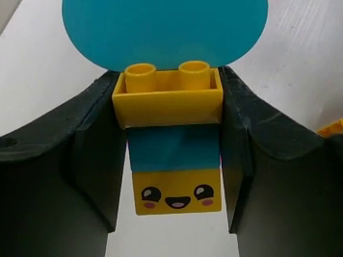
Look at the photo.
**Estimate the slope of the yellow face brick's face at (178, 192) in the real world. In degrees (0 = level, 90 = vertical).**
42 degrees

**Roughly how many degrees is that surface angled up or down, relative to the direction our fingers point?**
up by 33 degrees

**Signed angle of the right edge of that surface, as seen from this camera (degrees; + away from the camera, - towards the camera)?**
-2

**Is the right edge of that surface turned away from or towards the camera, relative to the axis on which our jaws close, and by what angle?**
towards by 1 degree

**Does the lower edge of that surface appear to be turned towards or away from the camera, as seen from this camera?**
away

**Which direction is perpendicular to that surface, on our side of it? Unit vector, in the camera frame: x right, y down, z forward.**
[-0.05, 0.54, -0.84]

